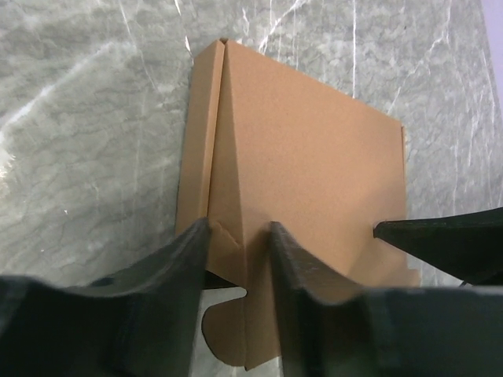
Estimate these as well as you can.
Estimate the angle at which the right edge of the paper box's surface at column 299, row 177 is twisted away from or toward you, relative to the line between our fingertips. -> 39° away.
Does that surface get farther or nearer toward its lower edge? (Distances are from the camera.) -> Nearer.
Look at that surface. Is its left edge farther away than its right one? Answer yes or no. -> No.
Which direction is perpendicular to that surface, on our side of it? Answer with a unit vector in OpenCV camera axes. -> [0.63, -0.13, -0.77]
